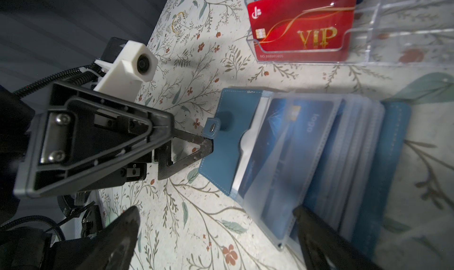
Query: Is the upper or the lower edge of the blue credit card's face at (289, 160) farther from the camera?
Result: Upper
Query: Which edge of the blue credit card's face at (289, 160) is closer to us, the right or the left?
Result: Right
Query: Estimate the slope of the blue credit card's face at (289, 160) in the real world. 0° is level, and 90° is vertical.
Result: 15°
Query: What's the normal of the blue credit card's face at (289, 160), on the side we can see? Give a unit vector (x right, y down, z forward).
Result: x=-0.77, y=-0.28, z=-0.58
